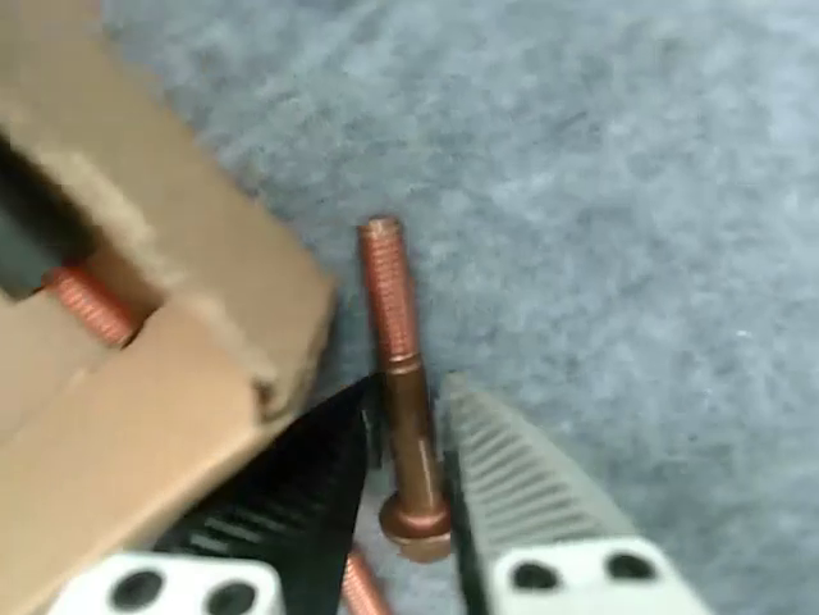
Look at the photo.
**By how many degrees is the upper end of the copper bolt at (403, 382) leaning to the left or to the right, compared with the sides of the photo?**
7 degrees to the left

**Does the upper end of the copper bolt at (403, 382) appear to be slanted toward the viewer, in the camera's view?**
yes

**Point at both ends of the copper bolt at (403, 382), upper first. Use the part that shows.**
(382, 216) and (425, 561)

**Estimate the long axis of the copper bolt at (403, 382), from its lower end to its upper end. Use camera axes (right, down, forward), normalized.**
x=-0.12, y=-0.97, z=-0.22

